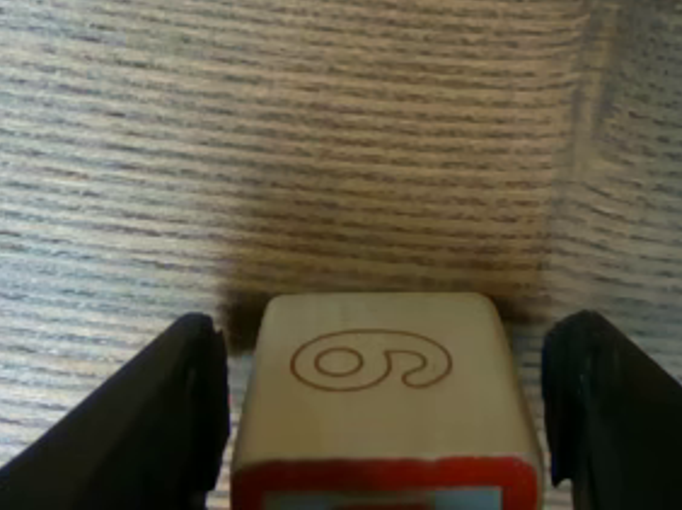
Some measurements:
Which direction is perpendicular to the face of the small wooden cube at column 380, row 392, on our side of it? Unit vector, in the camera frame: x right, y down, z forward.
[-0.01, -0.87, -0.50]
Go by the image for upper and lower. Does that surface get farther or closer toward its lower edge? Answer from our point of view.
closer
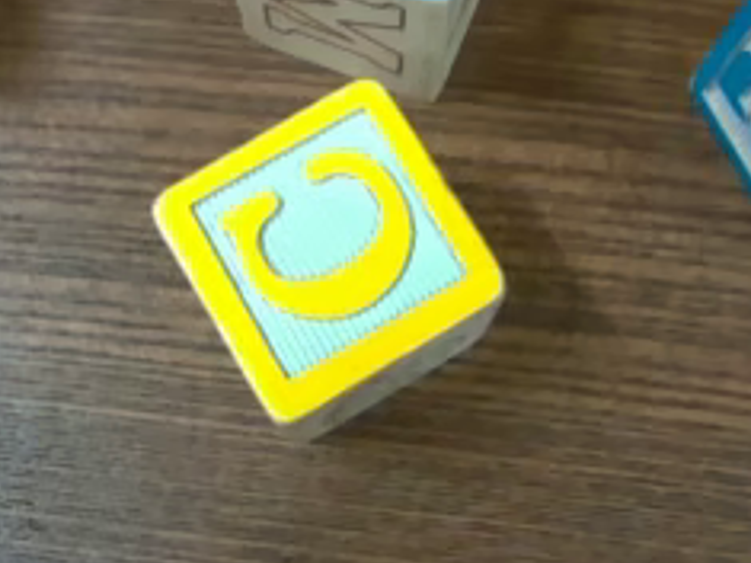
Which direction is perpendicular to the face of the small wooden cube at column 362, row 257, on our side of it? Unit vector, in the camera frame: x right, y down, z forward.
[-0.01, -0.20, -0.98]
